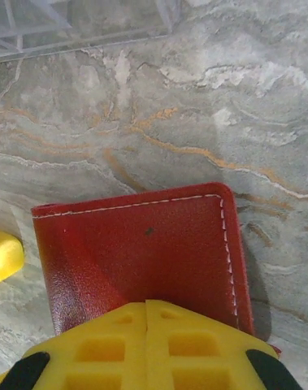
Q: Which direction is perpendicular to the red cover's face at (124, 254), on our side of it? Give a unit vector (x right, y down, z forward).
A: [-0.48, 0.12, -0.87]
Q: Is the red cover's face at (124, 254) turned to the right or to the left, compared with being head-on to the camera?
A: To the left.
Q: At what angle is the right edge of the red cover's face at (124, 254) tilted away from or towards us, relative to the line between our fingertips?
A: 30 deg towards us.
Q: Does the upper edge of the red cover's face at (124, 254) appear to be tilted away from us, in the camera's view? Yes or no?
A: No.
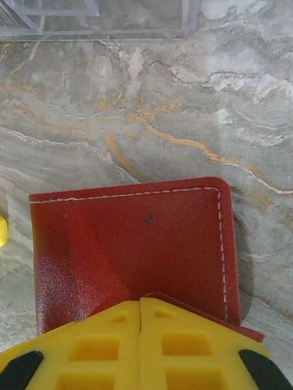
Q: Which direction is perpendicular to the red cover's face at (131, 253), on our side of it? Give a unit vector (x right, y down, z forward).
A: [-0.48, -0.01, -0.88]
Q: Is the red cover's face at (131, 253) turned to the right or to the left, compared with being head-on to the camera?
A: To the left.
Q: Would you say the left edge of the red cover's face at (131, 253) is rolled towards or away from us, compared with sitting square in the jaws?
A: Away from us.
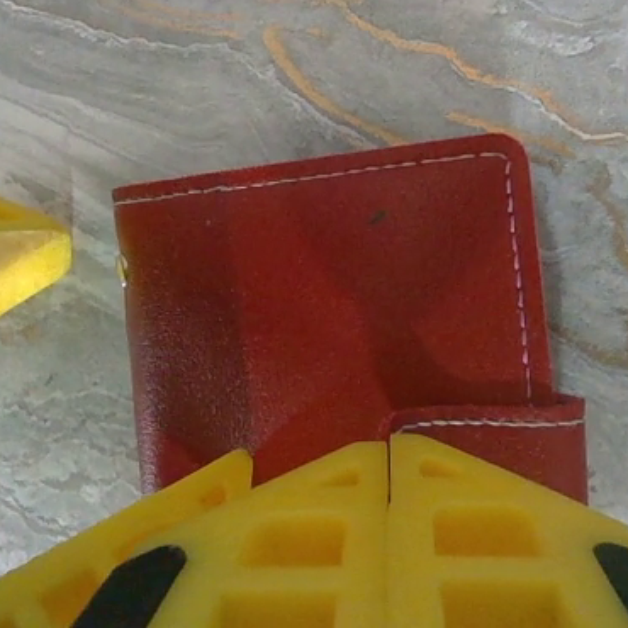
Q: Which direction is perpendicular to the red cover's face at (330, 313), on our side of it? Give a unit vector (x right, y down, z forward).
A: [-0.41, 0.17, -0.89]
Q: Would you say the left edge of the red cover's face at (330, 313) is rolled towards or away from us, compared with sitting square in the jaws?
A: Away from us.
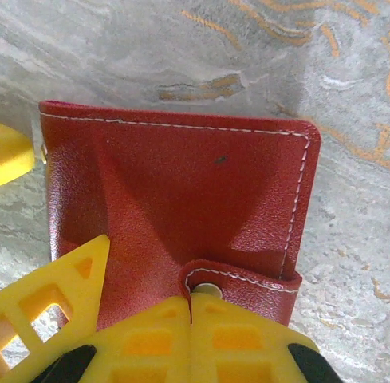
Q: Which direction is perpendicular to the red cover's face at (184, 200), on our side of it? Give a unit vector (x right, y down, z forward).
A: [-0.20, 0.33, -0.92]
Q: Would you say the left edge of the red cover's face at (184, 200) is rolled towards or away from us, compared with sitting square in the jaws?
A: Away from us.
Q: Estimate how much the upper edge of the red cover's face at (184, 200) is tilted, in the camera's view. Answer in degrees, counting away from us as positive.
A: -22
